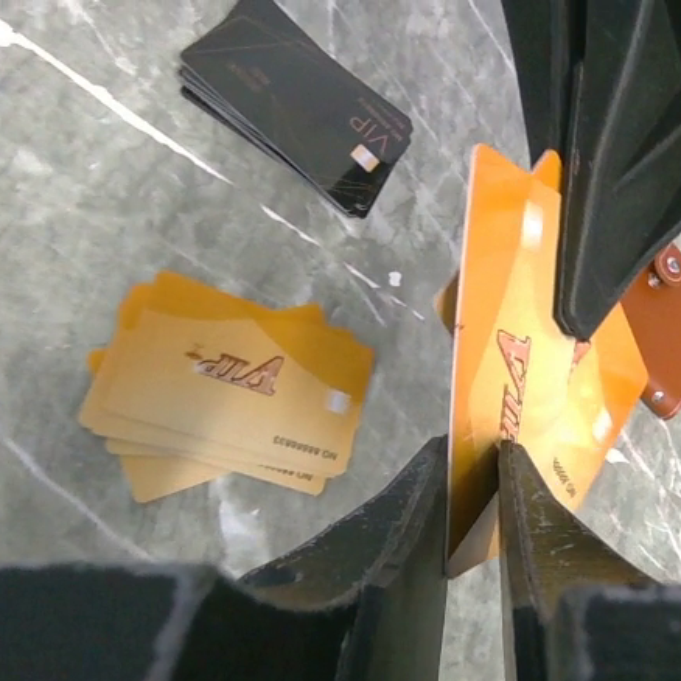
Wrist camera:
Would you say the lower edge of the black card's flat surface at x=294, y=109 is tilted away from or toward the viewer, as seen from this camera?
Toward.
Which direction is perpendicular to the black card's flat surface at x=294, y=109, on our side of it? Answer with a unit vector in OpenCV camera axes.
(0.35, -0.27, -0.90)
